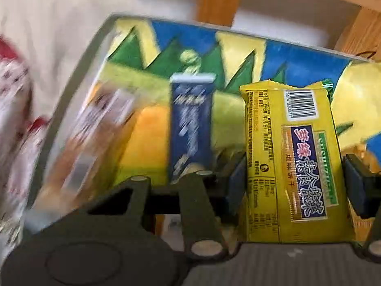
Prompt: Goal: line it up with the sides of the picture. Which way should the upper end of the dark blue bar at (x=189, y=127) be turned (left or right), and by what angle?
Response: turn it left by 2 degrees

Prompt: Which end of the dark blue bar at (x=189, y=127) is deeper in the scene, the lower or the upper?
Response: upper

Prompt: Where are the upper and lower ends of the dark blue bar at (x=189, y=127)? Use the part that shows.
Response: (x=192, y=71) and (x=189, y=182)

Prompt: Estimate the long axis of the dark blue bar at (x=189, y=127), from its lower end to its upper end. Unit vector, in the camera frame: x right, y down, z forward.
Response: (0.02, -0.81, 0.59)

